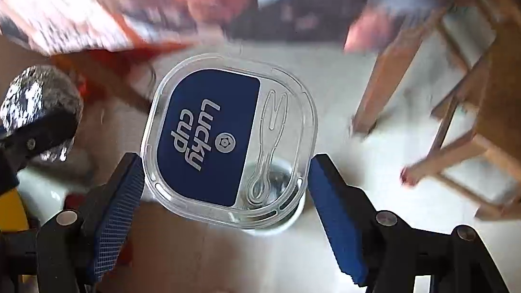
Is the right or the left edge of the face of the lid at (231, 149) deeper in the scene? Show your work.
Normal (right, down, forward): [0.26, -0.08, -0.96]
Result: the right edge
